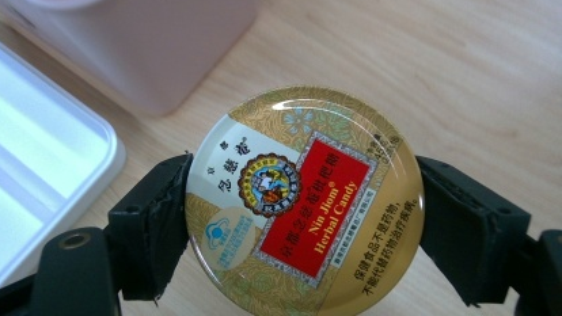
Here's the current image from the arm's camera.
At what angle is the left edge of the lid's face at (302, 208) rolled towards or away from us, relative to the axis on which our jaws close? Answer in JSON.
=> {"direction": "away", "degrees": 1}
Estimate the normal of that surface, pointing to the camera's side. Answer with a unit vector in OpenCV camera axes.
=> x=0.02, y=-0.03, z=-1.00
